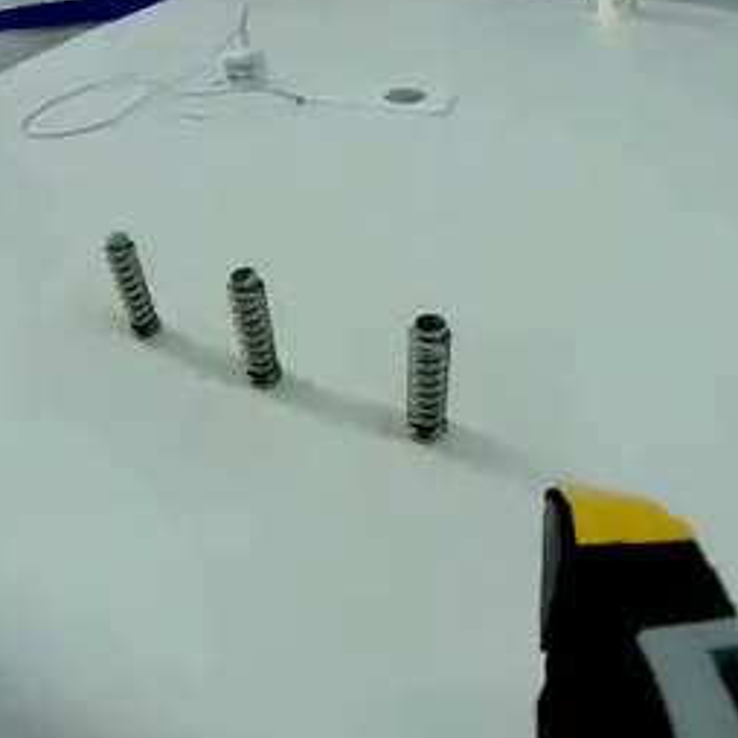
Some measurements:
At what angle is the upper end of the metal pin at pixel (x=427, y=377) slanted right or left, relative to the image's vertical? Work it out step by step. Ends: upper (x=428, y=315); lower (x=425, y=440)
Result: 1° right
